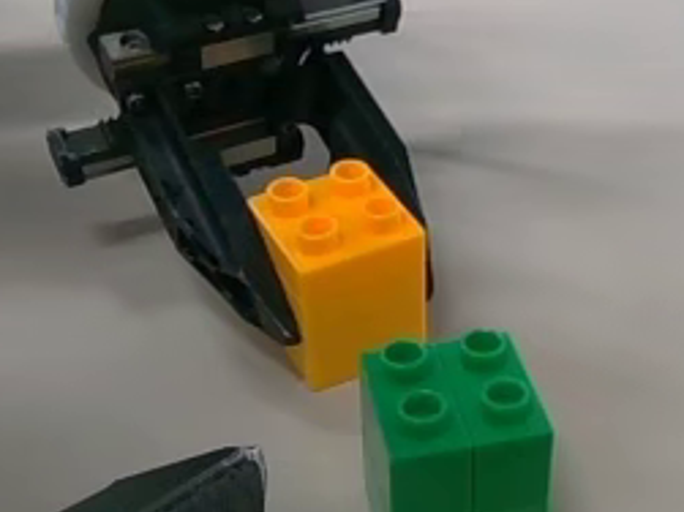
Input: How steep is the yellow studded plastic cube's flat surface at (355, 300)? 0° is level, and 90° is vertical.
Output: 89 degrees.
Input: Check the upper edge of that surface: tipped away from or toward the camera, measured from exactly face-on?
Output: Toward the camera.
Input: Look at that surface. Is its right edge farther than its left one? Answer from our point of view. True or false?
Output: True.
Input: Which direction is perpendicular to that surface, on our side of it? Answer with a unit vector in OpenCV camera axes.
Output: (0.33, 0.53, -0.78)
